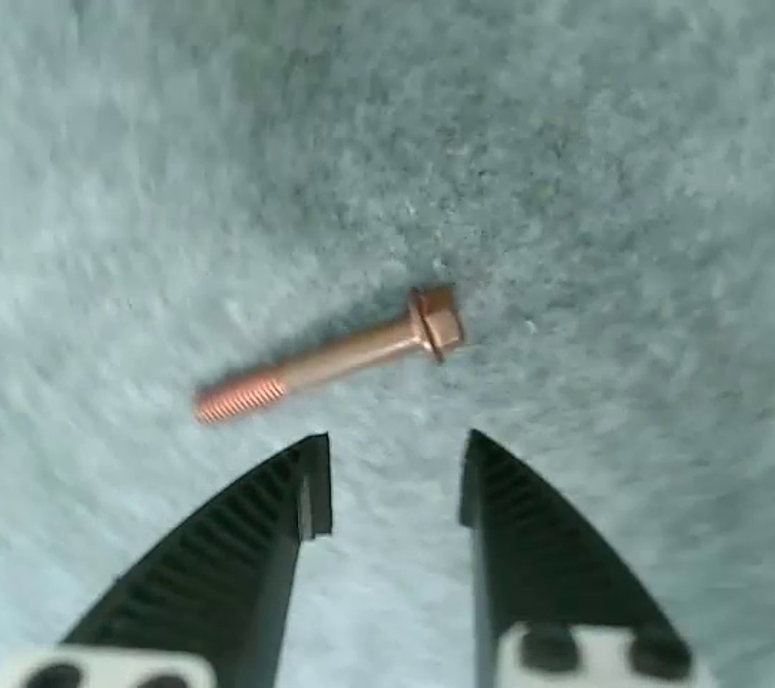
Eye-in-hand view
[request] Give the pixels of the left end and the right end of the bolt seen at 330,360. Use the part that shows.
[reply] 193,412 and 462,310
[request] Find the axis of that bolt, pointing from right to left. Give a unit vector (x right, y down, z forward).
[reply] x=-0.91, y=0.34, z=0.22
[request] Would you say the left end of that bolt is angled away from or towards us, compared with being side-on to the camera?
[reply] away from us
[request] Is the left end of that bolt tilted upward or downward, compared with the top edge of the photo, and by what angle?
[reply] 21° downward
